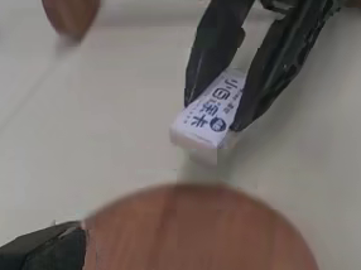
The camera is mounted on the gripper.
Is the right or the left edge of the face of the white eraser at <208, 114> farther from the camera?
Left
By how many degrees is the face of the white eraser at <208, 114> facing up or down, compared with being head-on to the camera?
29 degrees up
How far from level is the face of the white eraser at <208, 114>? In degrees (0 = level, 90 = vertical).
21 degrees
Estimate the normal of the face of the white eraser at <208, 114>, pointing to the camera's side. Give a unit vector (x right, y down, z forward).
[-0.19, -0.44, -0.88]
